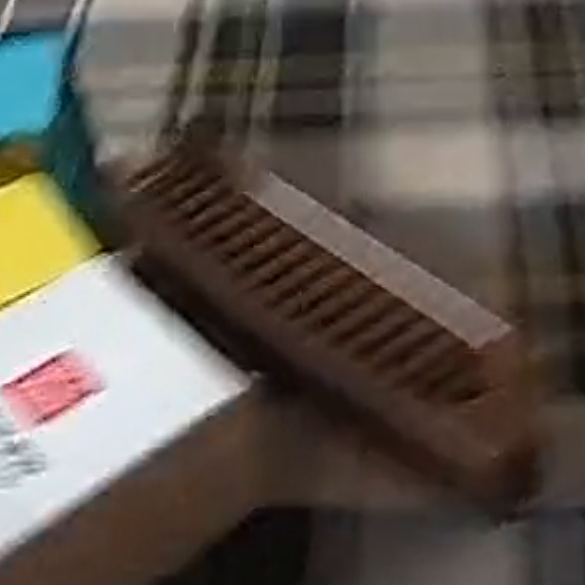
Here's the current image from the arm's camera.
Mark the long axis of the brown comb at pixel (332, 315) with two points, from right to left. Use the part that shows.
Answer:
(551, 471) and (114, 157)
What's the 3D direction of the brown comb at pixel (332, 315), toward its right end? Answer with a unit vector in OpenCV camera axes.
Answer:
x=0.67, y=0.49, z=-0.56
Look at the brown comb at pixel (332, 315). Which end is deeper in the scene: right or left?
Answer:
Left
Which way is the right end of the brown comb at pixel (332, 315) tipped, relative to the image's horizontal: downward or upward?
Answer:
Down
